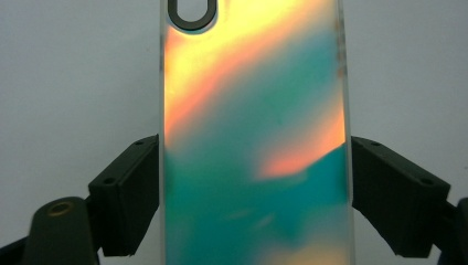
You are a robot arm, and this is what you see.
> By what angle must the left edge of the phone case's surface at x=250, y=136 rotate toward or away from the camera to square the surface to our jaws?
Turn it 1° away from the camera
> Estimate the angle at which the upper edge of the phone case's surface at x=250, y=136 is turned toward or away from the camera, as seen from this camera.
3° away from the camera
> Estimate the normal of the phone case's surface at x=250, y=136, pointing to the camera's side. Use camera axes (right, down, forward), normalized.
x=0.02, y=-0.07, z=-1.00
